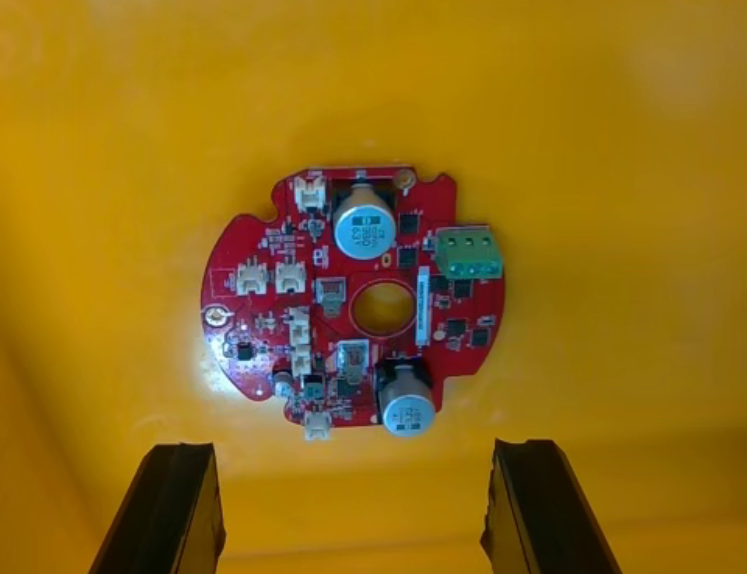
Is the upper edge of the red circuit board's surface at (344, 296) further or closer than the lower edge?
closer

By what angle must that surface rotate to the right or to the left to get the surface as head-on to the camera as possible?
turn it 5 degrees left

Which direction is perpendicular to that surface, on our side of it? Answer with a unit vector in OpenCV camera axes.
x=0.11, y=0.52, z=-0.85

